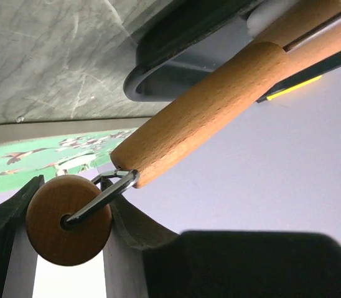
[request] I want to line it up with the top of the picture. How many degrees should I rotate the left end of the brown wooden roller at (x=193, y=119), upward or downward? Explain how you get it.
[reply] Ends: left (x=122, y=174); right (x=282, y=49)
Result: turn it 38 deg up
